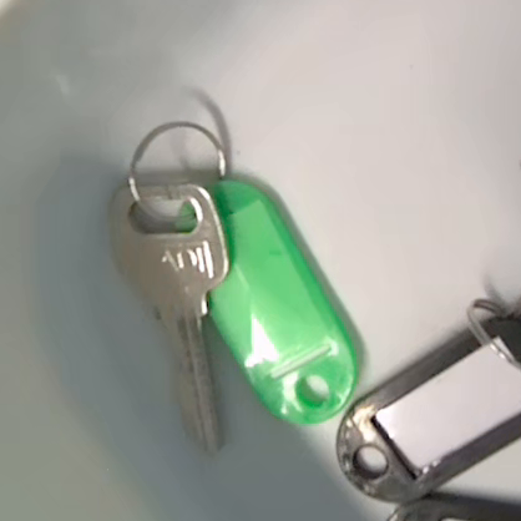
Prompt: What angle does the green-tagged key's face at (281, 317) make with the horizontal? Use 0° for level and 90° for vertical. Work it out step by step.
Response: Normal (right, down, forward): (-0.21, 0.25, -0.94)
Up: (-0.26, 0.23, -0.94)
Result: 3 degrees.

